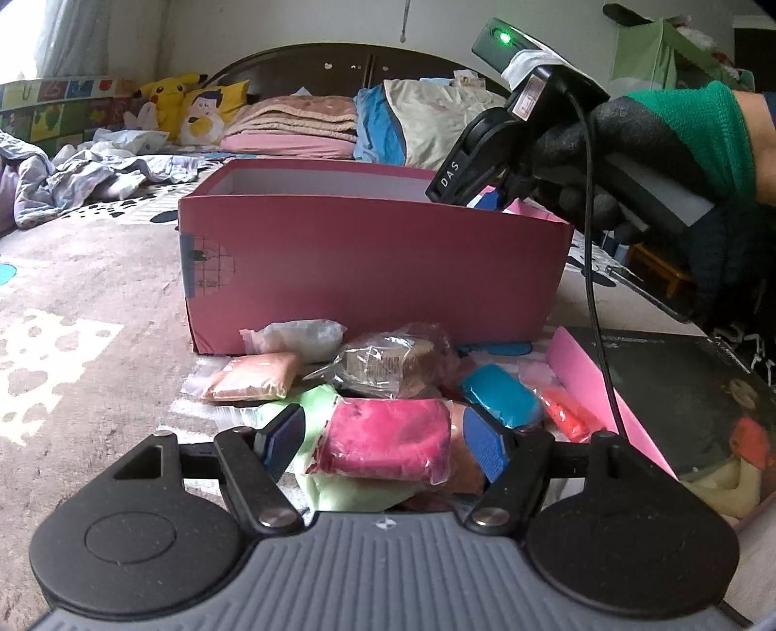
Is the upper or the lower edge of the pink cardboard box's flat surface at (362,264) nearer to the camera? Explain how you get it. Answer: Normal (right, down, forward): (0.25, 0.49, -0.84)
Result: Upper.
